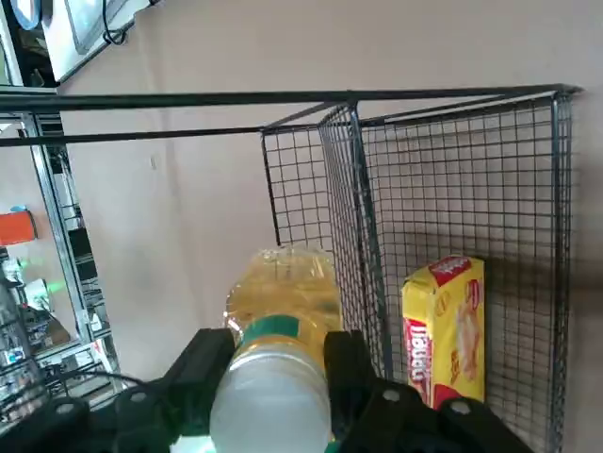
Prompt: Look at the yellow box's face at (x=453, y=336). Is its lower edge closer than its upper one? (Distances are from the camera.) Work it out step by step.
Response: Normal (right, down, forward): x=0.57, y=0.13, z=-0.81
Result: No

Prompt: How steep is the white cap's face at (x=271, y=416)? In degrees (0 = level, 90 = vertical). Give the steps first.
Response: Normal (right, down, forward): x=-0.02, y=0.09, z=-1.00
Up: x=-0.70, y=0.21, z=-0.68
Result: 45 degrees

